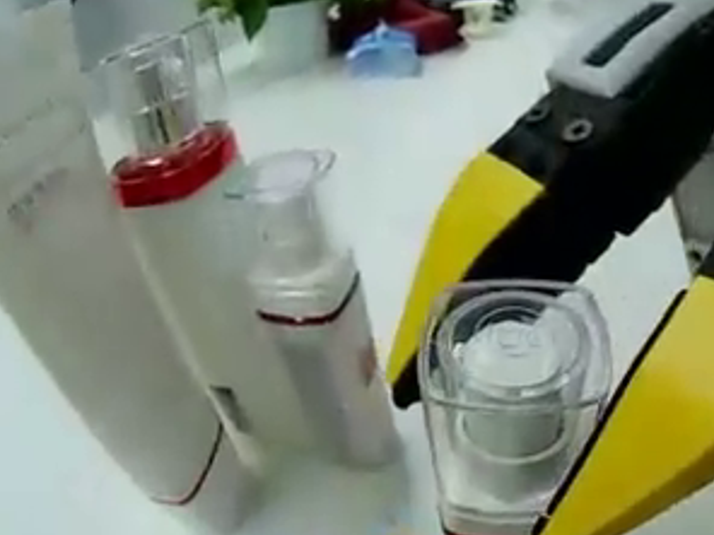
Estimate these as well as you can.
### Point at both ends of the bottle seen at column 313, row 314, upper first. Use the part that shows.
column 271, row 155 and column 367, row 470

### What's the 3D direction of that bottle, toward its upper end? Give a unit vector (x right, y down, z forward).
(-0.20, -0.87, -0.46)

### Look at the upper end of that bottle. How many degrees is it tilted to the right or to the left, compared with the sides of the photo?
Left by 17 deg

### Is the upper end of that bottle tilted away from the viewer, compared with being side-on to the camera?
No

